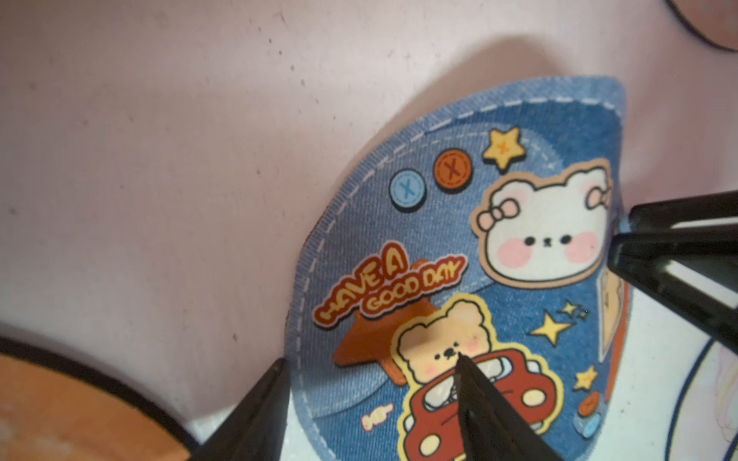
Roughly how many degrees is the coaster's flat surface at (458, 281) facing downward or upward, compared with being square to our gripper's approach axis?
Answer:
upward by 16 deg
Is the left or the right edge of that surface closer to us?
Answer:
the left edge
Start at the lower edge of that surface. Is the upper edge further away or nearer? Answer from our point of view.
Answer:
nearer
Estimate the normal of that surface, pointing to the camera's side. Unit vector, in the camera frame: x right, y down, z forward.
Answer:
(0.14, 0.20, -0.97)
